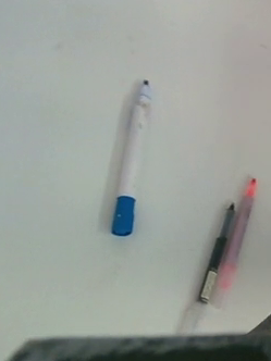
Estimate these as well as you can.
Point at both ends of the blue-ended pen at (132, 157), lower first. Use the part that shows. (119, 235) and (146, 80)
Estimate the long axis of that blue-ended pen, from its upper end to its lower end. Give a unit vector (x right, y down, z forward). (-0.14, 0.87, -0.48)
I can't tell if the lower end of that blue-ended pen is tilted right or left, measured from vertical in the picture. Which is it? Left
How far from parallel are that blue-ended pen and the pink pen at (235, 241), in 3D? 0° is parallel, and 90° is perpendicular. 12°
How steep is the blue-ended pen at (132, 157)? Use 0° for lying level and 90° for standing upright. 1°
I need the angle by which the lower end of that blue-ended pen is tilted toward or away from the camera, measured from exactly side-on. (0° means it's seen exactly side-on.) Toward by 32°
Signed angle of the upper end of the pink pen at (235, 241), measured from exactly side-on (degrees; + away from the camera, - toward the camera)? 24
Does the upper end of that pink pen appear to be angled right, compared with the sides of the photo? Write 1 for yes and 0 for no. 1
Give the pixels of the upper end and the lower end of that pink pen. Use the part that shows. (253, 178) and (217, 306)
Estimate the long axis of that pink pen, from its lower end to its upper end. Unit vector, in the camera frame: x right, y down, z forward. (0.34, -0.83, 0.44)
